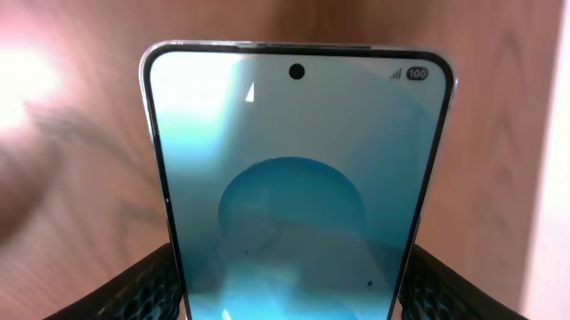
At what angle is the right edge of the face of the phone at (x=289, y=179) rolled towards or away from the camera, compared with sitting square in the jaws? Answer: 1 deg towards the camera
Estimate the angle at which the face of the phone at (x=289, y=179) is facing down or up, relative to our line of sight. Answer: 26 deg down
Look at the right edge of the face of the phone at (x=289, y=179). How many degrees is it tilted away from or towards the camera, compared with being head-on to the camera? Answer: 1 deg towards the camera
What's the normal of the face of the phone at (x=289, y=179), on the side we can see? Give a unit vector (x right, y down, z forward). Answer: (-0.03, 0.37, -0.93)
